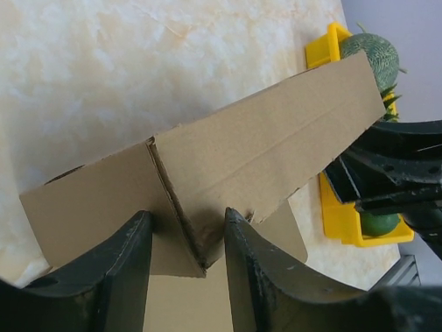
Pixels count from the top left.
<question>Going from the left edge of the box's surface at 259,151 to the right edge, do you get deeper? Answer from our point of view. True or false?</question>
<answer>True</answer>
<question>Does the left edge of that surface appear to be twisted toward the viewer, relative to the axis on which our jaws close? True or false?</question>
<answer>True</answer>
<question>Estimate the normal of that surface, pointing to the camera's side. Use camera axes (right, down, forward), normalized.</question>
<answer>(0.70, -0.22, -0.68)</answer>
